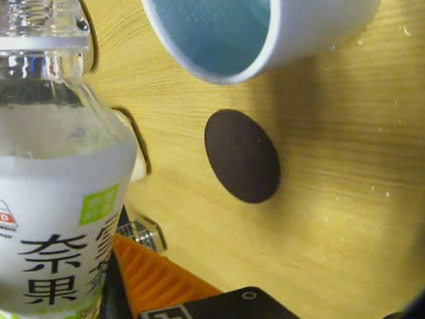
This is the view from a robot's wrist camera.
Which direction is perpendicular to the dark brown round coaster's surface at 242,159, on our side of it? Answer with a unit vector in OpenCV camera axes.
(-0.72, 0.47, -0.51)
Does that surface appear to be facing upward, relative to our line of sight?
No.
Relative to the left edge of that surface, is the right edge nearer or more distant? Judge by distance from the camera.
Nearer.
